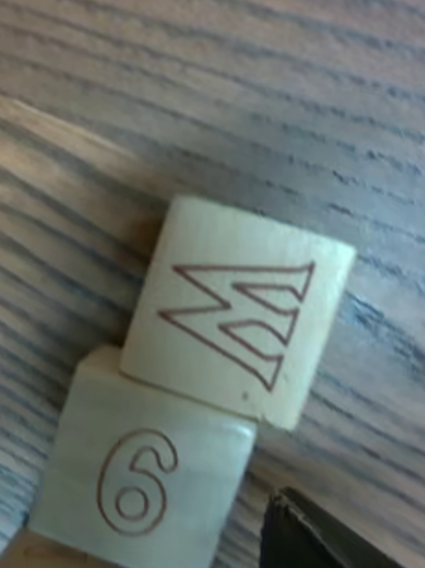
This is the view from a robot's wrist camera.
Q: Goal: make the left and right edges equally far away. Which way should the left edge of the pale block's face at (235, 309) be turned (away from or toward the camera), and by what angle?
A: turn it 3 degrees away from the camera
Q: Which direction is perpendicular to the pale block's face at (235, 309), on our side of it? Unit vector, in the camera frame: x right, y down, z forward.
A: (0.02, -0.02, -1.00)
